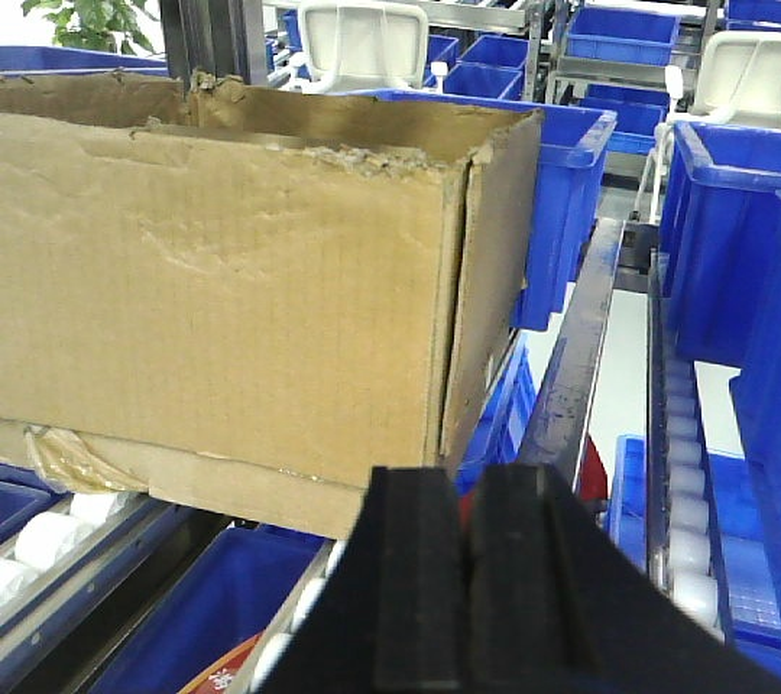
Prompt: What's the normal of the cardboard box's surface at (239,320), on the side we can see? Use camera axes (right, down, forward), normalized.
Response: x=-0.29, y=0.38, z=-0.88

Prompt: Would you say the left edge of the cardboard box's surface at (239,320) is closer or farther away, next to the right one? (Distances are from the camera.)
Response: farther away

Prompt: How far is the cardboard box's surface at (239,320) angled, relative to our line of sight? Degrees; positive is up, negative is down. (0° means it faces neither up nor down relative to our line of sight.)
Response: -23

